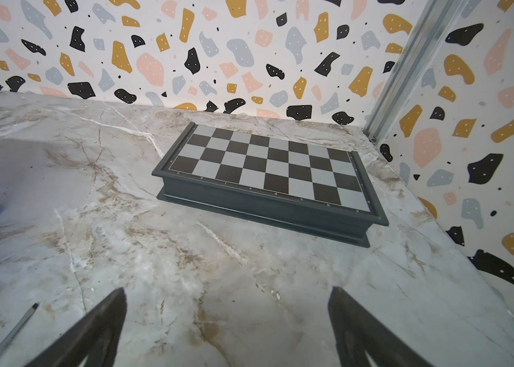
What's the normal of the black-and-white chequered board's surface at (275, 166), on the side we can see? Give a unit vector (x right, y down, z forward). [0.16, -0.75, -0.65]
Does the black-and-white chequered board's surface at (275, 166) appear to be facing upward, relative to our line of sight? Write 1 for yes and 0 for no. 1
